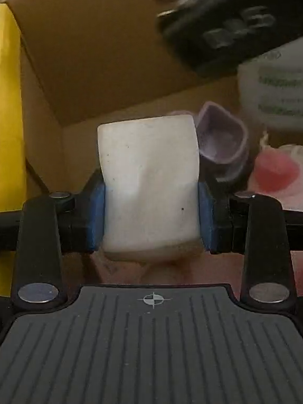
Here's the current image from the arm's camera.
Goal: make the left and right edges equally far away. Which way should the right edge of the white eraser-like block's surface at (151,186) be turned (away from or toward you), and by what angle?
Turn it 2° toward me
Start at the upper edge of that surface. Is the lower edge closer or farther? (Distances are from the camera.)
Closer
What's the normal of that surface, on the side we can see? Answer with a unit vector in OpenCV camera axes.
(0.03, -0.30, -0.95)
